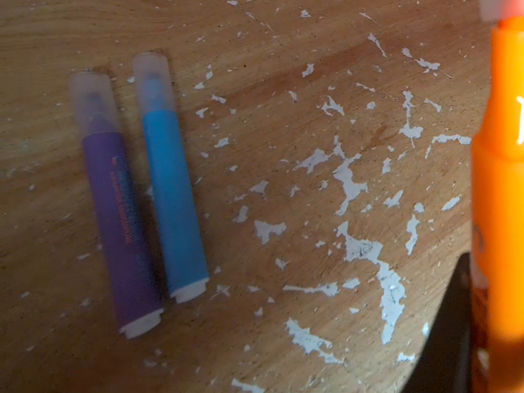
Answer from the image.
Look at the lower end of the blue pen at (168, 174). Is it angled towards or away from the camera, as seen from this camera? towards
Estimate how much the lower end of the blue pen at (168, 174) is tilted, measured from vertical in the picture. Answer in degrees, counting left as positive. -10
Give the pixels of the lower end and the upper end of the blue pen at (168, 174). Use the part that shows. (191, 299) and (146, 53)
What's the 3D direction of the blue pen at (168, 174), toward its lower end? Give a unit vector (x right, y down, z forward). x=0.28, y=0.94, z=-0.19
